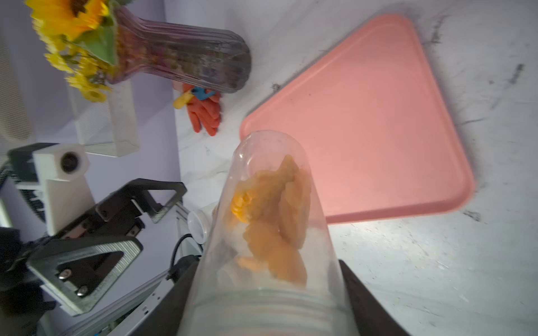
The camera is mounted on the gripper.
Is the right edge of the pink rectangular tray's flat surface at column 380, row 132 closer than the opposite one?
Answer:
Yes
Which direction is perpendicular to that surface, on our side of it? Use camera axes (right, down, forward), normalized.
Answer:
[-0.64, 0.22, -0.74]
